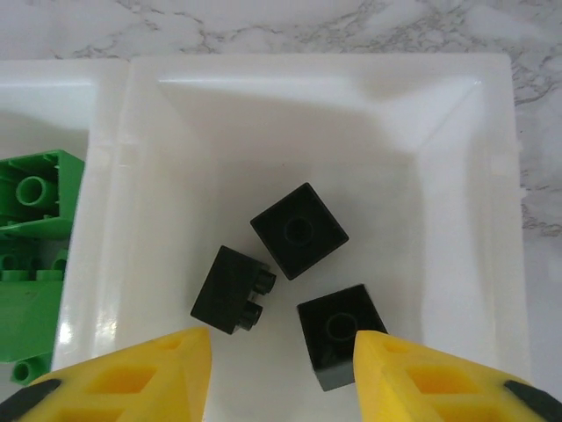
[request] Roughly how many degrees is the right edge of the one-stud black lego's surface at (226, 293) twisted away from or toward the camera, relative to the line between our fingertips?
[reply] 2° toward the camera
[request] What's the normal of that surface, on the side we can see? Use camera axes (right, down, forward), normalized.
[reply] (-0.04, -0.21, -0.98)
